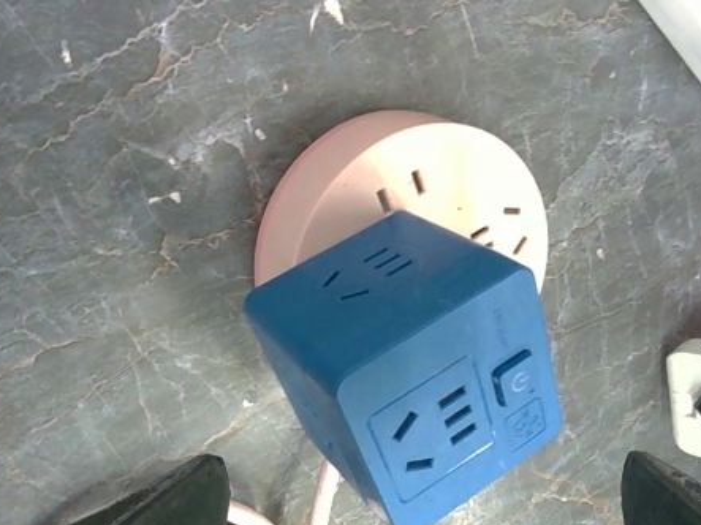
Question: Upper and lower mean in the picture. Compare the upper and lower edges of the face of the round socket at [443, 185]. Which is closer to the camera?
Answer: Upper

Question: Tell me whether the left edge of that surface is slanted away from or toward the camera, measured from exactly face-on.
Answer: Toward

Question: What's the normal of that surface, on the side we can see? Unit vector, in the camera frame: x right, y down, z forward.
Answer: (0.46, 0.29, -0.84)

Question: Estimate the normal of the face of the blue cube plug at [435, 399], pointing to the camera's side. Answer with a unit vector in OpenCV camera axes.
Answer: (0.45, 0.27, -0.85)

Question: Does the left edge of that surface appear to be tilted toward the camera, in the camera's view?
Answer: Yes

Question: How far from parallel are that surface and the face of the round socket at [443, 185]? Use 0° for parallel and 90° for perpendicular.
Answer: 1 degree

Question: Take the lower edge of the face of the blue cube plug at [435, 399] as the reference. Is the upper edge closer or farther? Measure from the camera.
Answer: Closer

